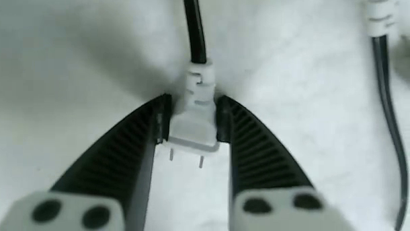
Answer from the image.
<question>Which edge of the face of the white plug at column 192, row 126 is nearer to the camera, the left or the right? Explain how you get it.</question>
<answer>Normal (right, down, forward): (-0.10, 0.49, -0.87)
Result: Right.</answer>
